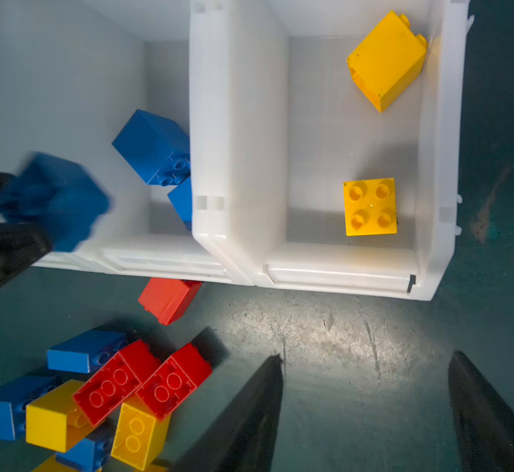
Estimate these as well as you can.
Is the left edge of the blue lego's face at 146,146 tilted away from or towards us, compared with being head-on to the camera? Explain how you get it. Normal (right, down, forward): x=-0.41, y=0.12, z=-0.91
Result: Away from us.
